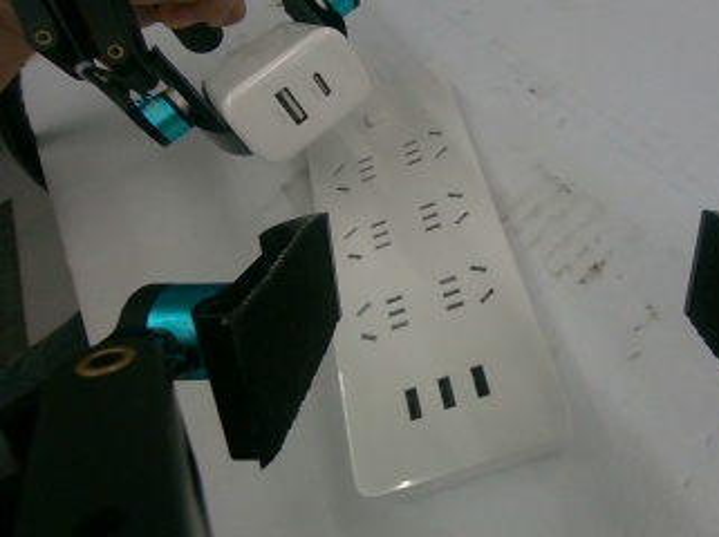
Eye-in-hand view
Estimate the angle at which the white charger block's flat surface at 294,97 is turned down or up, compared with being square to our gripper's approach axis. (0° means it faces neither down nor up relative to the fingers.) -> down by 7 degrees
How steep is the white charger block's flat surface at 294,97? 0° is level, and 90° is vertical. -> 67 degrees
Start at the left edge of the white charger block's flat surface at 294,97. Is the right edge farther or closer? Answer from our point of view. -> farther
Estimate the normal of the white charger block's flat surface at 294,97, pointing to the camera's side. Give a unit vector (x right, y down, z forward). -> [0.35, 0.36, -0.87]
